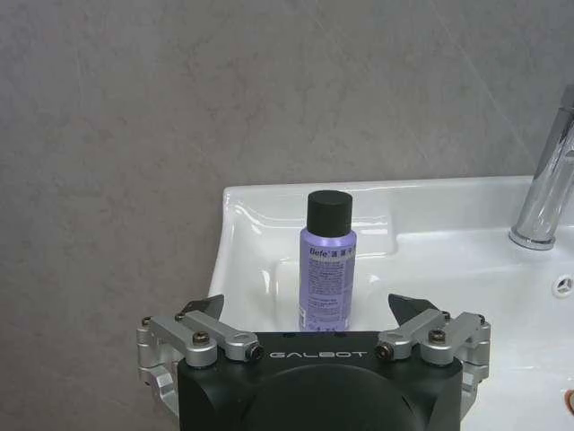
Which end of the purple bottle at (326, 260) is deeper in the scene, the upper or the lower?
lower
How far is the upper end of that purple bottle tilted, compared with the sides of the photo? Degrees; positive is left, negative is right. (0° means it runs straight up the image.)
-3
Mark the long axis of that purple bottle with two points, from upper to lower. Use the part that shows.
(330, 190) and (322, 332)
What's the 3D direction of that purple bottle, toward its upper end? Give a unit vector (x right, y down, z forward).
(0.02, -0.95, -0.30)
